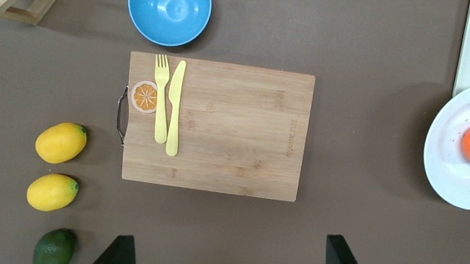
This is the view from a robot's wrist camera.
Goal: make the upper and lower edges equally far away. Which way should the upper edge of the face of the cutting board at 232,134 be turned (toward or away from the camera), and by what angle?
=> turn it 11 degrees away from the camera
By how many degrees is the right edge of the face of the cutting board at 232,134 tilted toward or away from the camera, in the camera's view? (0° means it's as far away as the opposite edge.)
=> 4 degrees toward the camera
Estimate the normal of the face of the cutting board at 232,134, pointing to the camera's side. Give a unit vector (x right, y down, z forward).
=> x=-0.07, y=0.19, z=-0.98
